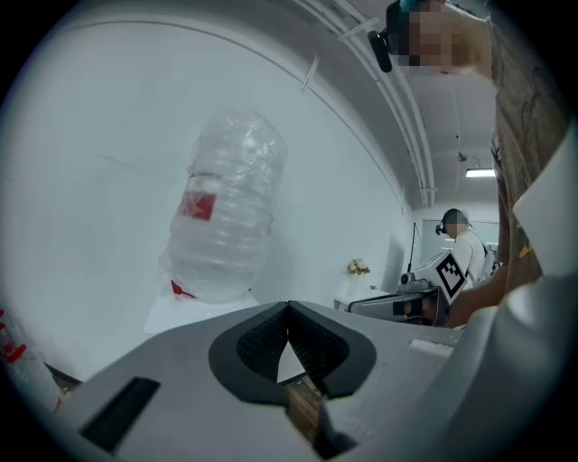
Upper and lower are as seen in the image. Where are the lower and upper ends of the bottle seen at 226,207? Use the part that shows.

210,302 and 258,113

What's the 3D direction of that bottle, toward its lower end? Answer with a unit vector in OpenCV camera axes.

(-0.23, 0.97, 0.00)

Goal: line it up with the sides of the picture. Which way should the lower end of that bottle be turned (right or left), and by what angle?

turn it 14 deg right

